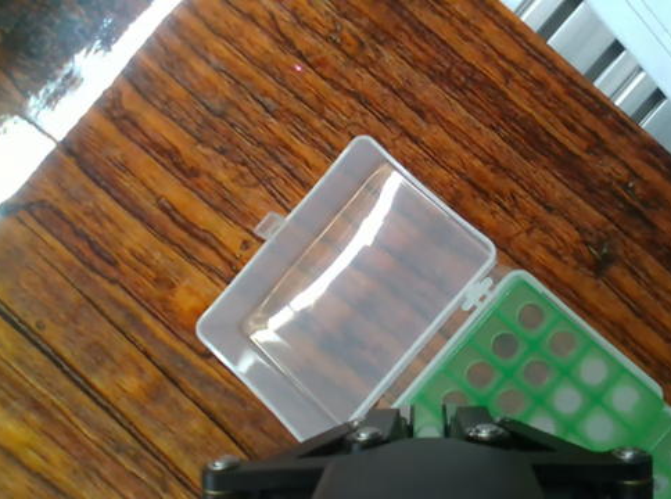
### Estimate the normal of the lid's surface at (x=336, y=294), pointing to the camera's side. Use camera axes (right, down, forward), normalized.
x=-0.16, y=0.07, z=-0.98

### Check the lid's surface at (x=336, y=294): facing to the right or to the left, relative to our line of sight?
left

